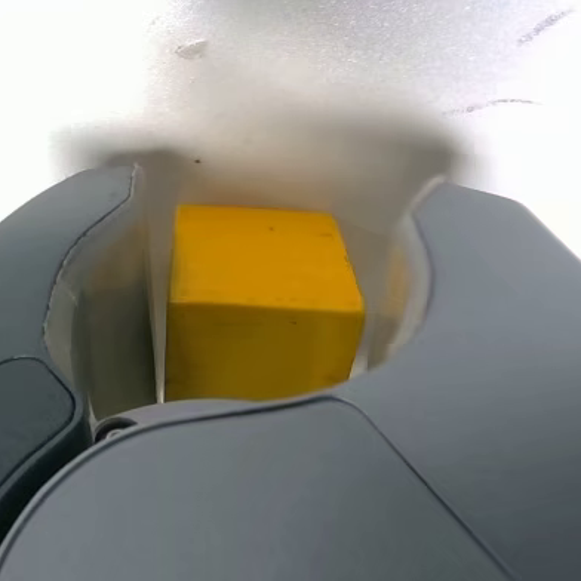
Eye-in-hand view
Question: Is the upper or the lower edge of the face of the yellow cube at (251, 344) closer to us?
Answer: the upper edge

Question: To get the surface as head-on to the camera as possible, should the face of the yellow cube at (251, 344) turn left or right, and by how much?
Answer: turn it left by 7 deg

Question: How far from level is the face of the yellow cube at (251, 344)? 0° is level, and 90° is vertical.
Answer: 9 deg

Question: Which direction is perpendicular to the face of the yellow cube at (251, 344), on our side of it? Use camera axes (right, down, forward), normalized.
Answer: (0.16, 0.49, -0.86)

